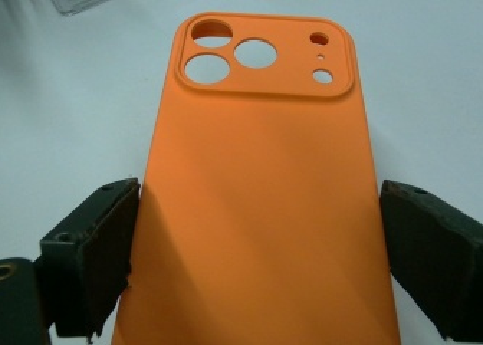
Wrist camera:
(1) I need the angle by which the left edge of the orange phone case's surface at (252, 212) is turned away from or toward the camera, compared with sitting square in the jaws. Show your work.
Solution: Normal (right, down, forward): (0.02, -0.42, -0.91)
Line between the fingertips: (1.00, 0.01, 0.05)
Result: 2° away
